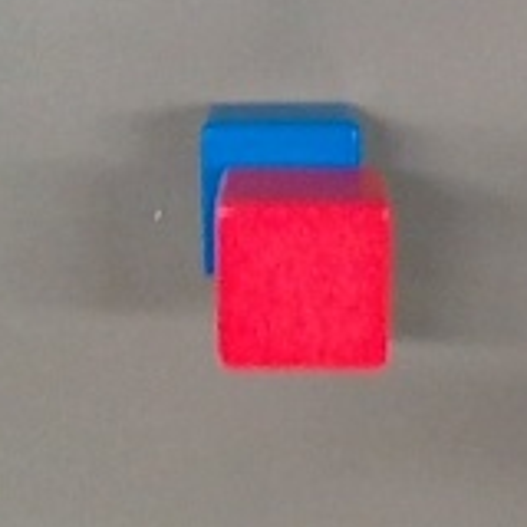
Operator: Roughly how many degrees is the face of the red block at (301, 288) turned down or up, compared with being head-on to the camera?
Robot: down by 18 deg
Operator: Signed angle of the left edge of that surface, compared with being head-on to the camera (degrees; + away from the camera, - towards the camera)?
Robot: 3
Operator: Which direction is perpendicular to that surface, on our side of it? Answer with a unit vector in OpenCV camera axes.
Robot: x=-0.08, y=0.28, z=-0.96
